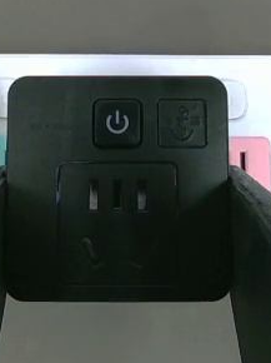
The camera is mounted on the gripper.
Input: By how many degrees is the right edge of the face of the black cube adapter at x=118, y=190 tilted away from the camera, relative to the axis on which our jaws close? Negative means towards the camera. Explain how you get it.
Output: Normal (right, down, forward): (0.03, 0.05, -1.00)
Line between the fingertips: (1.00, 0.00, 0.02)
Result: 1
